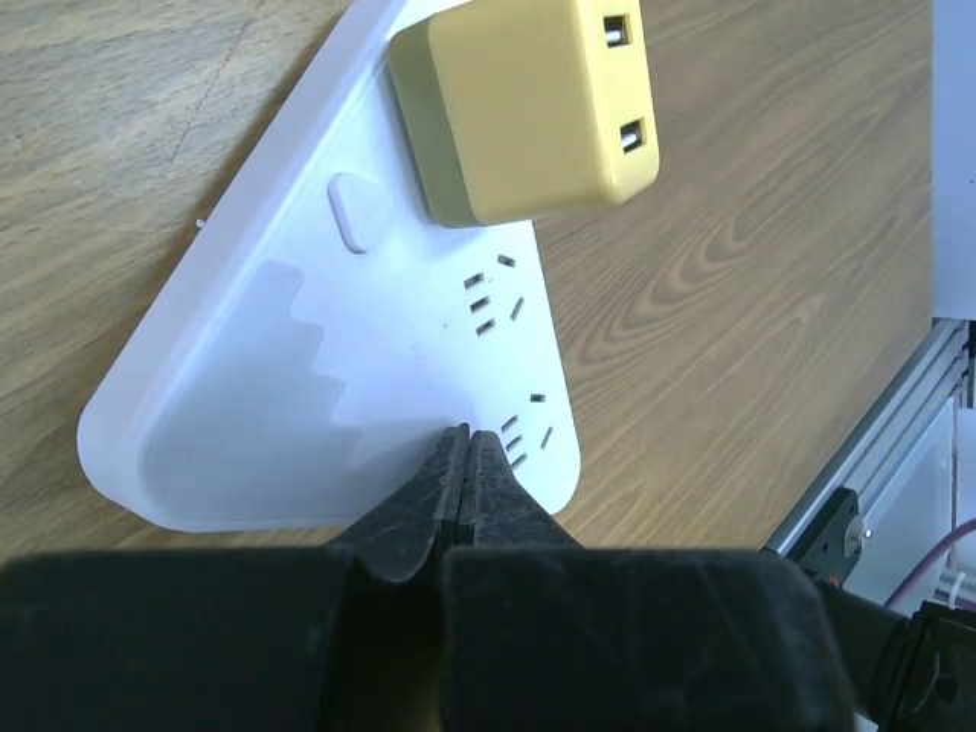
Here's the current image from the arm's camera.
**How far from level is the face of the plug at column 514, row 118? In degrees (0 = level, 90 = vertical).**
68°.

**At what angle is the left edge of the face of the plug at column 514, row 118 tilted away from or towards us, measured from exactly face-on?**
Away from us by 27°.

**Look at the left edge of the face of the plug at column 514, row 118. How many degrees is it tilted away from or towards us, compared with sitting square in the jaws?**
Away from us by 29°.

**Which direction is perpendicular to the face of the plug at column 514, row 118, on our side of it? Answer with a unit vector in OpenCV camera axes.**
(-0.49, 0.47, -0.74)

